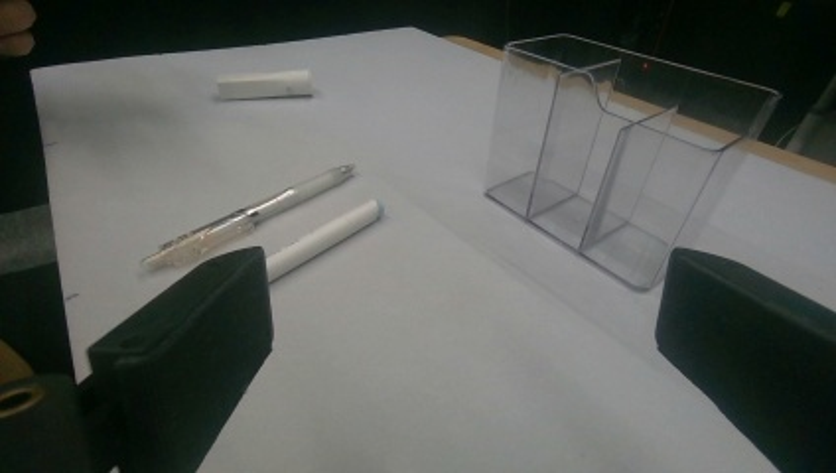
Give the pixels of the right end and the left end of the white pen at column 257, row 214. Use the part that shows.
column 354, row 167 and column 145, row 268
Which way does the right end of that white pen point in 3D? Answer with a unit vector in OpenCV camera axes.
[0.64, -0.45, 0.63]
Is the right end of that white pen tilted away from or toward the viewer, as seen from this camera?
Away from the viewer.
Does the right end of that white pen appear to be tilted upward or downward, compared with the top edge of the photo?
Upward.
